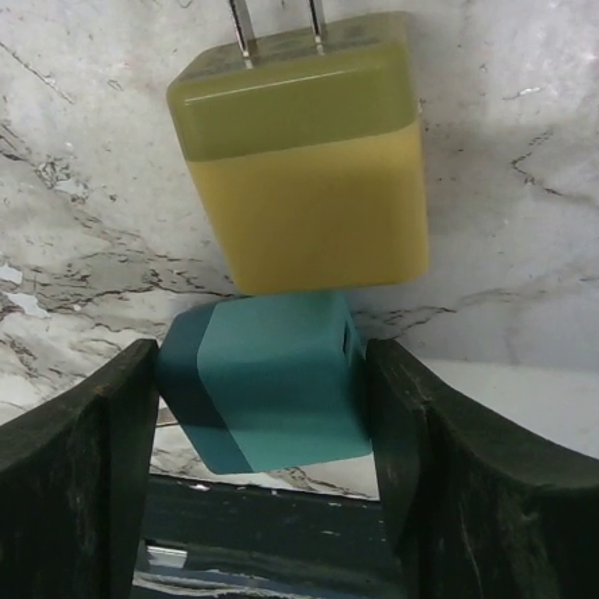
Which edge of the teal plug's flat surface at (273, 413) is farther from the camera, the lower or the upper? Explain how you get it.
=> Normal (right, down, forward): x=-0.09, y=0.58, z=-0.81
Result: lower
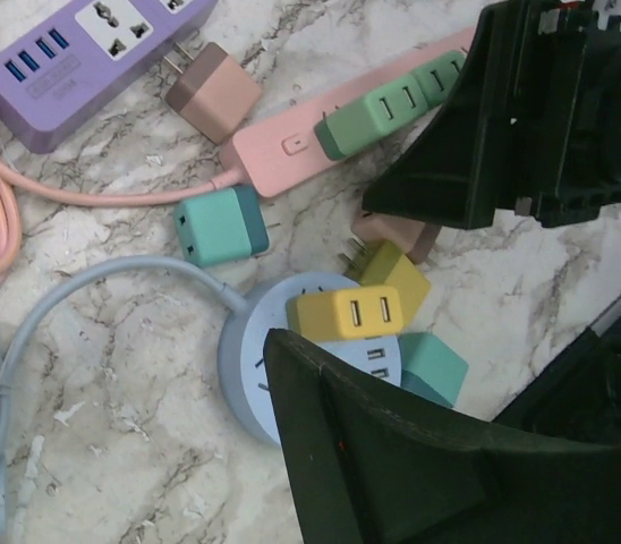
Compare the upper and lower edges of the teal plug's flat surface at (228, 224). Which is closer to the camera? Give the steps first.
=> Normal (right, down, forward): x=0.52, y=-0.15, z=-0.84
Result: lower
